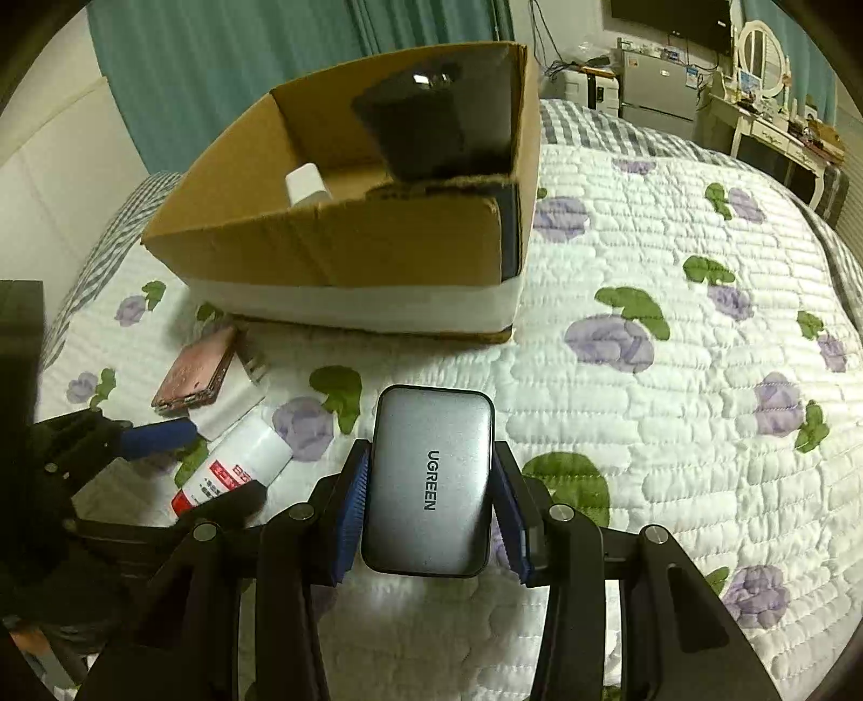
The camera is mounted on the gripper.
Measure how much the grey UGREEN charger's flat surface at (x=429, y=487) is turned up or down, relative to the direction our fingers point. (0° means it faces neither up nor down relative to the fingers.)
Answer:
Up by 42 degrees
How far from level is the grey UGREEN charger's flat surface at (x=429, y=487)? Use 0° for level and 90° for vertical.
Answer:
11 degrees
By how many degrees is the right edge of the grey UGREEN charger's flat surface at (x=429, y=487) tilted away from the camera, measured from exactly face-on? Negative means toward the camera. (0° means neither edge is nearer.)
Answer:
-2
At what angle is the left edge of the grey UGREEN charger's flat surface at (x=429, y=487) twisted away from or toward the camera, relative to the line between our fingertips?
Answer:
Away by 2 degrees
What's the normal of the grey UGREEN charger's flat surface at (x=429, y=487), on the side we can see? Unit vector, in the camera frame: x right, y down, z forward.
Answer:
(-0.03, -0.49, -0.87)
